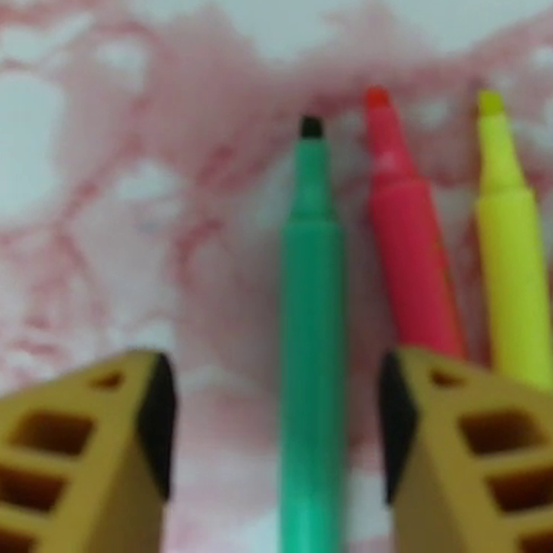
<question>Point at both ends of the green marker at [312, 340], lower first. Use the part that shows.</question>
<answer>[310, 552] and [310, 117]</answer>
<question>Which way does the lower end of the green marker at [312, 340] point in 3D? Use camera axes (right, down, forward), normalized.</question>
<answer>[0.00, 1.00, -0.03]</answer>
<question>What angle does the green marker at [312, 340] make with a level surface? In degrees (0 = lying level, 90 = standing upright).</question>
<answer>1°</answer>
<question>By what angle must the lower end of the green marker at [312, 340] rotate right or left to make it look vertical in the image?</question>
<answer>0°</answer>
